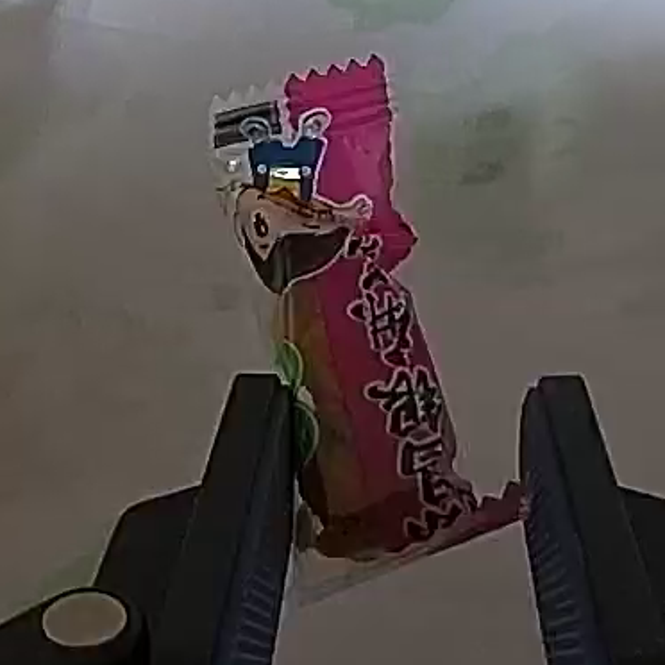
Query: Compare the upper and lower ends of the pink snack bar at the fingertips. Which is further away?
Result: upper
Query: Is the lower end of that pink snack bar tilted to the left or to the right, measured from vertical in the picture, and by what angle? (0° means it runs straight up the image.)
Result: 11 degrees right
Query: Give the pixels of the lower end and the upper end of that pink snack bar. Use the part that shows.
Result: x=397, y=577 and x=297, y=69
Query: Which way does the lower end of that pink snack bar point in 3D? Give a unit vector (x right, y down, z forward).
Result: x=0.18, y=0.94, z=-0.30
